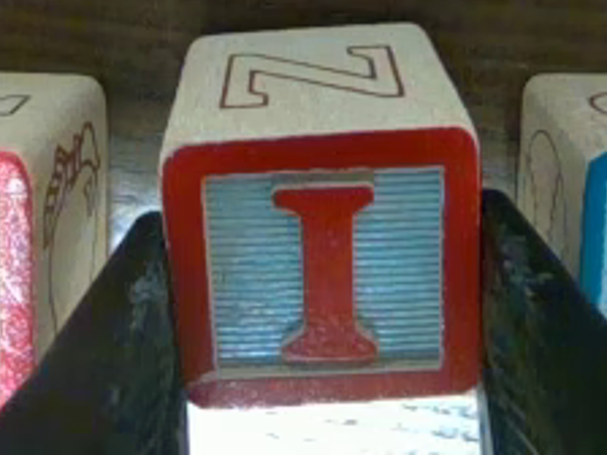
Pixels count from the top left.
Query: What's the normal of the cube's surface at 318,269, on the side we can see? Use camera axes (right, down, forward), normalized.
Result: [0.04, 0.44, -0.89]
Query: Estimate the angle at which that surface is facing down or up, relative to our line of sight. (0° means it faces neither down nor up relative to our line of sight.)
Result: 29° down.
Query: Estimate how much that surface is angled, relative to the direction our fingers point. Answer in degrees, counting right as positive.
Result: 2
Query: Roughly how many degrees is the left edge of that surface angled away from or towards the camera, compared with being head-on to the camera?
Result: 3° towards.
